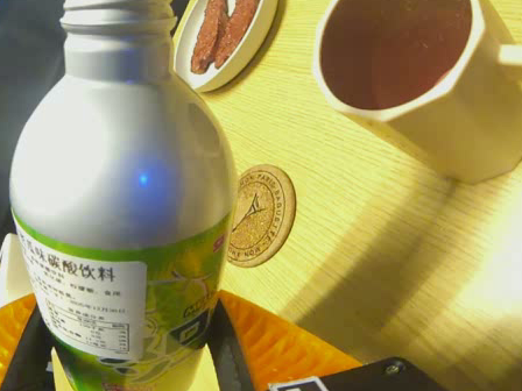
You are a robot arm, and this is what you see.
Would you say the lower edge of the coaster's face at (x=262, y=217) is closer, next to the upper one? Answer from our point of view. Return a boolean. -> True
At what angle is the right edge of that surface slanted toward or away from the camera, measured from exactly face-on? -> Toward the camera by 44 degrees
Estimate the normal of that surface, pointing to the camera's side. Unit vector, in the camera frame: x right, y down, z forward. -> (-0.68, -0.25, -0.69)
